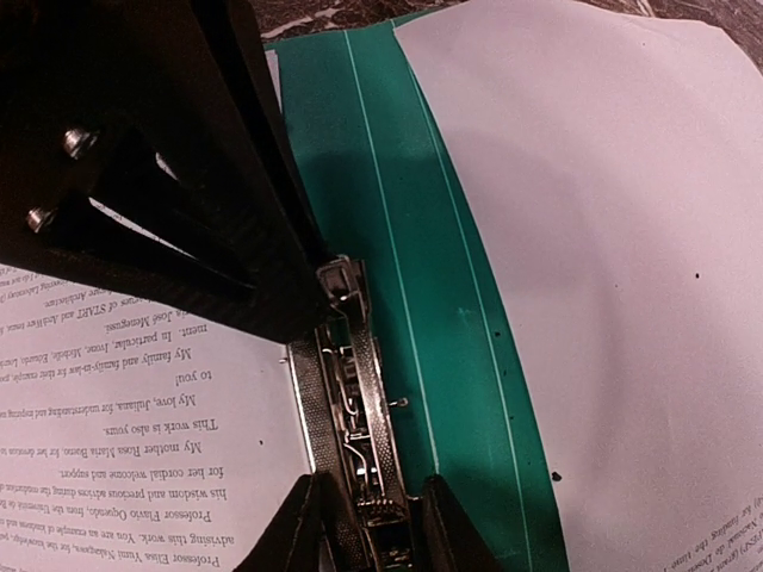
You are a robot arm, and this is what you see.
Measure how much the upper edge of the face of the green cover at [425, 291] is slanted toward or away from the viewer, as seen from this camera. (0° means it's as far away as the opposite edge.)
18° away

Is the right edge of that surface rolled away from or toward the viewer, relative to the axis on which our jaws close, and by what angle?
2° toward

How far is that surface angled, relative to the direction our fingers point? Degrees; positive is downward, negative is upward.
-44

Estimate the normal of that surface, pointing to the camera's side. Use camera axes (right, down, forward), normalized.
x=-0.02, y=-0.31, z=-0.95

